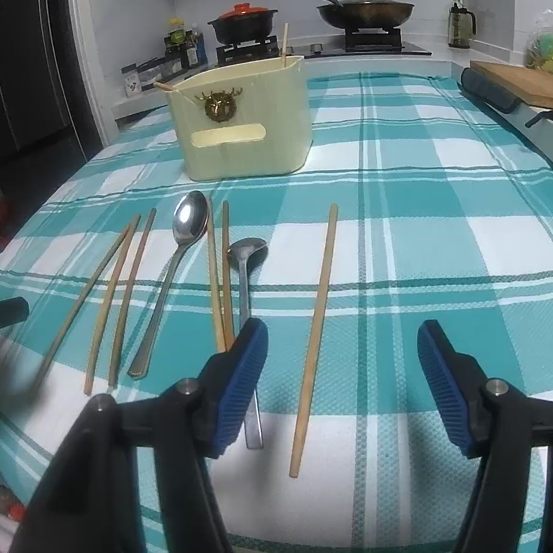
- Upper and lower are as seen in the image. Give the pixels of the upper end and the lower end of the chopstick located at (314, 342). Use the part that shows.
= (336, 204) and (294, 477)
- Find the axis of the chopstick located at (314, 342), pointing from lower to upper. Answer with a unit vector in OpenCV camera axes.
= x=0.22, y=-0.72, z=0.65
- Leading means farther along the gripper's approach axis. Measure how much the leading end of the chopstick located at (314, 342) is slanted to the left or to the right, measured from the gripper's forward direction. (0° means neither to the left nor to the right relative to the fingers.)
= right by 5 degrees
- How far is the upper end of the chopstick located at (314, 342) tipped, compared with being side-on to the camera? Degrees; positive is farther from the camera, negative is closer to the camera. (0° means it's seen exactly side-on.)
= 38
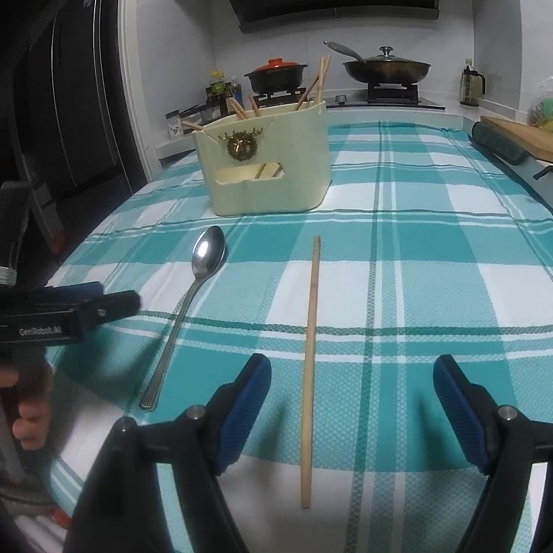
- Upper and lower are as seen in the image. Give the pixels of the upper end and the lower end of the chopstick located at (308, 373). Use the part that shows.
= (318, 235) and (306, 508)
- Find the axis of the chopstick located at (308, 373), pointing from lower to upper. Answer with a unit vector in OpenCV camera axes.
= x=0.16, y=-0.65, z=0.74
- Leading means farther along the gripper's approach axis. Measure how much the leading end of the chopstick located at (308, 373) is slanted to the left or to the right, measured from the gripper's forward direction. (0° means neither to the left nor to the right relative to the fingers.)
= left by 3 degrees
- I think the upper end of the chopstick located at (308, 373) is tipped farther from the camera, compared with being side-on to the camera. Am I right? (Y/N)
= Y
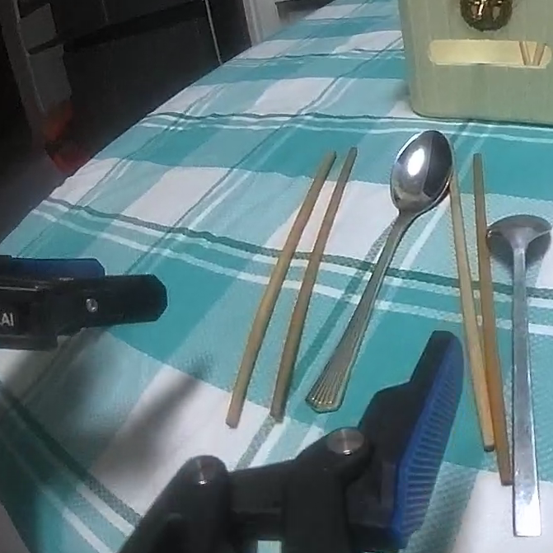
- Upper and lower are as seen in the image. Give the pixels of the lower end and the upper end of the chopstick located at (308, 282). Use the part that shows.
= (274, 420) and (354, 146)
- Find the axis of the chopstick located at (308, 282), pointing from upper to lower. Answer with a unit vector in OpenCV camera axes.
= x=-0.27, y=0.68, z=-0.68
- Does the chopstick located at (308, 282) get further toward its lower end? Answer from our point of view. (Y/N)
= N
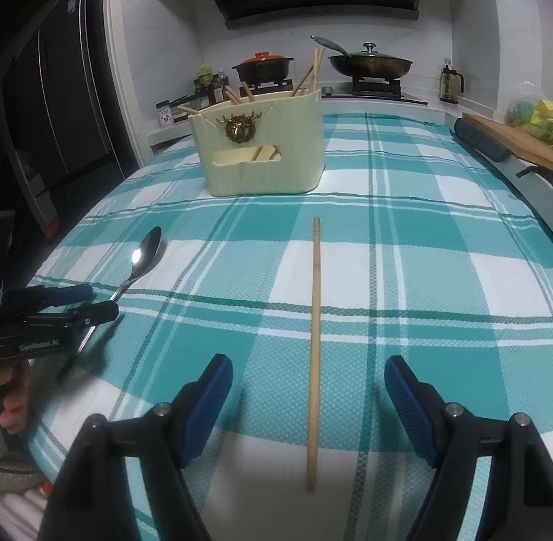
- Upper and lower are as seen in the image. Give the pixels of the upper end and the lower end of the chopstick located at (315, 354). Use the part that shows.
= (317, 216) and (311, 489)
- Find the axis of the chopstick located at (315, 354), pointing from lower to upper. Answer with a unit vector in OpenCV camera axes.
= x=0.12, y=-0.69, z=0.71
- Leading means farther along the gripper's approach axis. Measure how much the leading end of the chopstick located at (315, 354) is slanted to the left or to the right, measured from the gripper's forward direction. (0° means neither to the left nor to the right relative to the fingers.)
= right by 2 degrees
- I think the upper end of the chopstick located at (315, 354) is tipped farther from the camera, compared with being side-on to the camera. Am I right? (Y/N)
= Y
